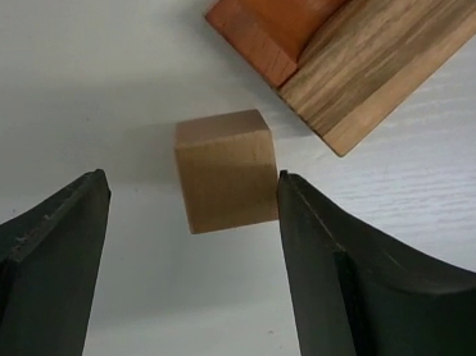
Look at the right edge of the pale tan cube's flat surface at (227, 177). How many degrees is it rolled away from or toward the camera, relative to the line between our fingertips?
away by 3 deg
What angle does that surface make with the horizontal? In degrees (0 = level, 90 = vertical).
5 deg
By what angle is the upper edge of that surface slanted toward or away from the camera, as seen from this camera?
toward by 24 deg
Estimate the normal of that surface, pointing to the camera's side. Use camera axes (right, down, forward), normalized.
x=0.10, y=0.41, z=-0.91
